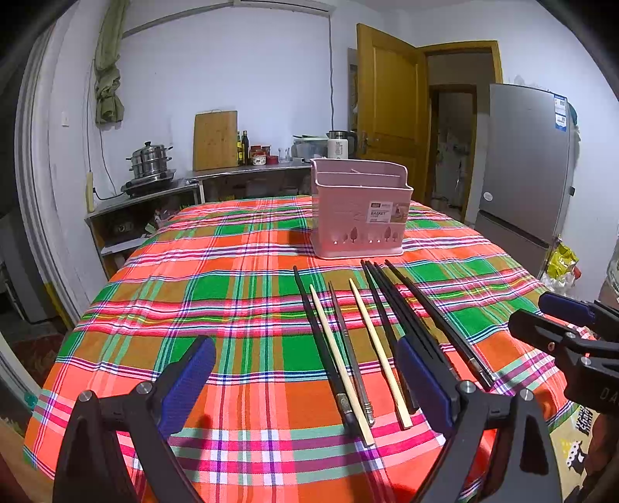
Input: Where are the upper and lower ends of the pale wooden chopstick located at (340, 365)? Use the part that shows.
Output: (310, 284) and (371, 445)
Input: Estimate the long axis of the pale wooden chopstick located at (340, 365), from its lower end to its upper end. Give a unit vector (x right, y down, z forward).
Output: [-0.21, -0.43, 0.88]
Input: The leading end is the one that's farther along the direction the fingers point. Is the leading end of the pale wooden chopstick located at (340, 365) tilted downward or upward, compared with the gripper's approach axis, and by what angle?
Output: Up by 15°
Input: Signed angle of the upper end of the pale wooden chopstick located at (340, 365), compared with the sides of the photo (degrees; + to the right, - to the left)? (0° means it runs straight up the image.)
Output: -21
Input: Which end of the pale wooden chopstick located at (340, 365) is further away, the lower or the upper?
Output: Upper
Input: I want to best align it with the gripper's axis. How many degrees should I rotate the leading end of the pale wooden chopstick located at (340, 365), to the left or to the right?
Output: Turn it right by 11°
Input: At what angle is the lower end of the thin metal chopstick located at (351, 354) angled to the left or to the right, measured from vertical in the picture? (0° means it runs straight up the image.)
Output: Right by 17°
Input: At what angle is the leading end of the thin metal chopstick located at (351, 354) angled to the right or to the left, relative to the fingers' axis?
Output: Left by 6°
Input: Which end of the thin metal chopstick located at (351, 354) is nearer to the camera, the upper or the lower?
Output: Lower
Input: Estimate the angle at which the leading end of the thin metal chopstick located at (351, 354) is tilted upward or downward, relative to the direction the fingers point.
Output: Up by 16°
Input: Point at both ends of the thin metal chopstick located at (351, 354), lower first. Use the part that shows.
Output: (371, 425) and (328, 281)
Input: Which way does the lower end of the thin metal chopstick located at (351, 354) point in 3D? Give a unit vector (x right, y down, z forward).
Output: [0.11, 0.45, -0.89]
